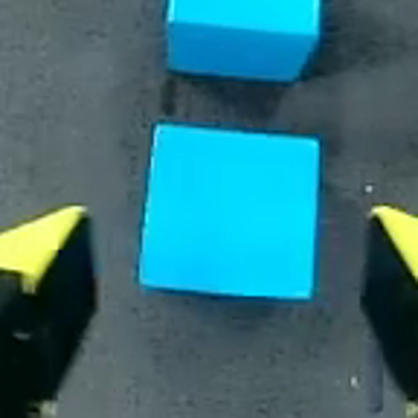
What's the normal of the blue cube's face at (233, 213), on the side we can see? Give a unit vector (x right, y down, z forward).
x=0.03, y=-0.10, z=-0.99
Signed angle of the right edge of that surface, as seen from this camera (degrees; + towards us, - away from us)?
-4
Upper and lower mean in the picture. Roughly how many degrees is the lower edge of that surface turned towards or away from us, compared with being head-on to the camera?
Towards by 5 degrees
